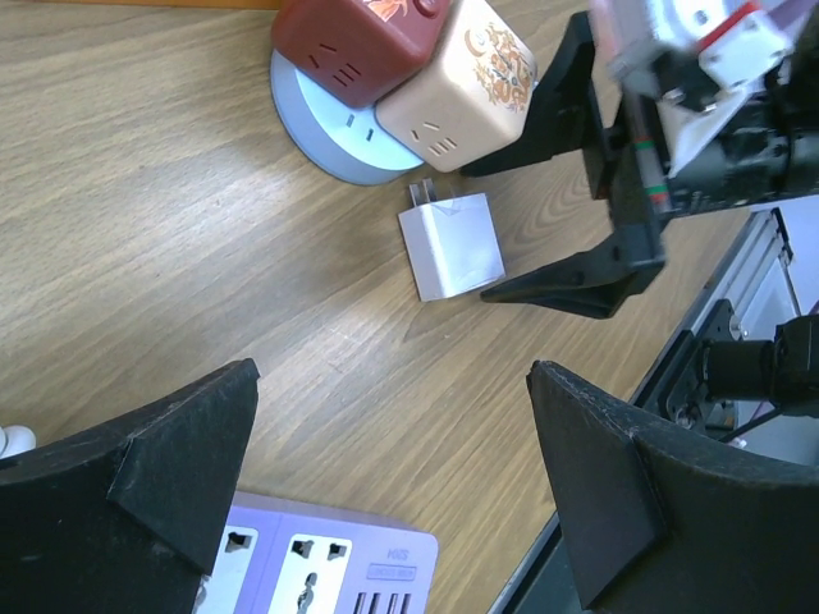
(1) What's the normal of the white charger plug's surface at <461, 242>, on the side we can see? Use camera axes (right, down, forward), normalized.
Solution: [0.57, -0.09, -0.82]
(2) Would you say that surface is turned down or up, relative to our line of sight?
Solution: up
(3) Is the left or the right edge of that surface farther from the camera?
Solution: right
